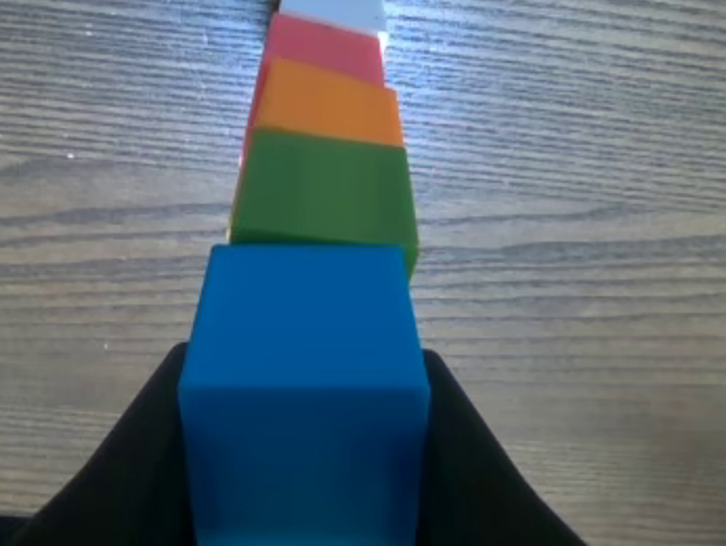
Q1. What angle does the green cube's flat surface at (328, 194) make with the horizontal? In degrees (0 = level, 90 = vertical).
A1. 77°.

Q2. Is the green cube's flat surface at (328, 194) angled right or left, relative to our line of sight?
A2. Right.

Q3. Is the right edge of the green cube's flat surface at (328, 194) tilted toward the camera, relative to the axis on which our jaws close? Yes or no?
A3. No.

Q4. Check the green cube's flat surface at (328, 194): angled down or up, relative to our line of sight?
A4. Up.

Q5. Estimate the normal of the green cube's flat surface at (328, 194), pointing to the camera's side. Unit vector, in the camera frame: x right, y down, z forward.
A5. (0.24, -0.58, -0.78)

